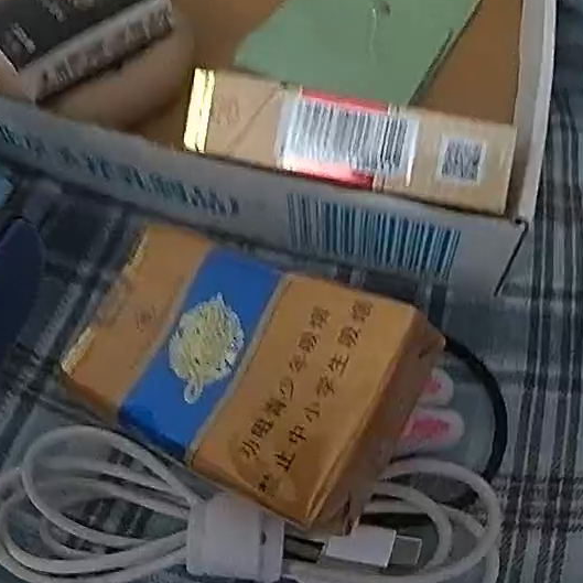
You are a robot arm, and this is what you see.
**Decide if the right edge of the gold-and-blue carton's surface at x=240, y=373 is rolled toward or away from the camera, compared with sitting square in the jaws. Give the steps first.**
Normal (right, down, forward): [-0.47, -0.44, -0.77]
Line between the fingertips: [1.00, 0.01, -0.04]
Result: Toward

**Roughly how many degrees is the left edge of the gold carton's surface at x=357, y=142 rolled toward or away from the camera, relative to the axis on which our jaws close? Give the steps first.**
Normal (right, down, forward): [-0.20, 0.15, -0.97]
Line between the fingertips: [1.00, 0.01, -0.04]
Result: 10° away

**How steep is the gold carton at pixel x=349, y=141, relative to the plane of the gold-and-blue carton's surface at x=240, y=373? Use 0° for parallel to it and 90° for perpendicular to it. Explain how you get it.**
Ends: right x=511, y=175; left x=187, y=102
Axis, left to right (right, down, forward): [0.95, 0.26, -0.16]
Other normal: [-0.47, -0.44, -0.77]
Result: 26°

